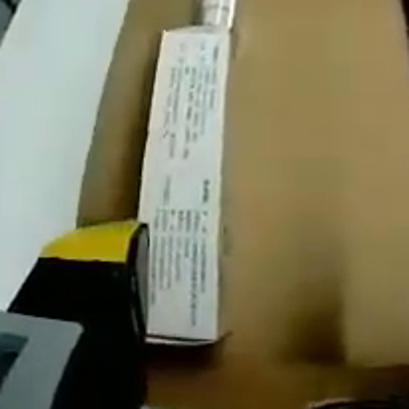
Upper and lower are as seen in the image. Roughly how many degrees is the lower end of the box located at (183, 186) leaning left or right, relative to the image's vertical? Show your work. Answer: Ends: lower (186, 343); upper (190, 26)
Result: Left by 1 degree
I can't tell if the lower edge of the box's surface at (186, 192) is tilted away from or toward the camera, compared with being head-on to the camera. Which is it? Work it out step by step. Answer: Normal (right, down, forward): x=-0.15, y=-0.21, z=-0.97
Result: Toward the camera
